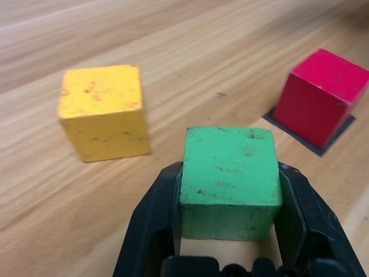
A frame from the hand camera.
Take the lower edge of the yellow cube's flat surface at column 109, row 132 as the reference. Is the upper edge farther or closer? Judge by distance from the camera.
closer
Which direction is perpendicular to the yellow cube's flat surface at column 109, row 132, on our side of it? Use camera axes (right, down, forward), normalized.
(0.17, 0.75, -0.64)
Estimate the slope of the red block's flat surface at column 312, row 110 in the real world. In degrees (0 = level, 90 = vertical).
86°
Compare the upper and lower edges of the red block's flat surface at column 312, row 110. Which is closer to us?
upper
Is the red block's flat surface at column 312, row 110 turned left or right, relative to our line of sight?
left
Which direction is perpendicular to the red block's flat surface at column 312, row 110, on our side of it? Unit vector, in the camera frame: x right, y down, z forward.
(-0.73, 0.48, -0.49)
